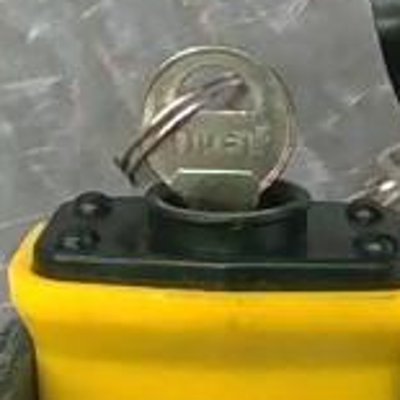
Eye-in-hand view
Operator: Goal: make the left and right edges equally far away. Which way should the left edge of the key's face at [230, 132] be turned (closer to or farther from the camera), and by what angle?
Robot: Turn it closer to the camera by 1 deg
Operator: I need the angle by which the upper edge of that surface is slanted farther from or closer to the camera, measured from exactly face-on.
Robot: 0 deg
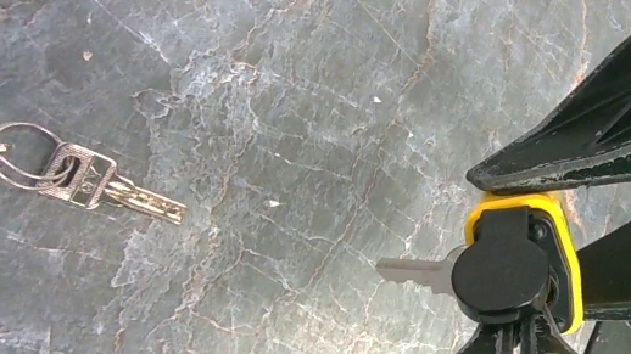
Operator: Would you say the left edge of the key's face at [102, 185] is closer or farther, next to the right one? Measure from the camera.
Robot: Closer
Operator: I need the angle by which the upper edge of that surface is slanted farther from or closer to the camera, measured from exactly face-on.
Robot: Closer by 3 deg
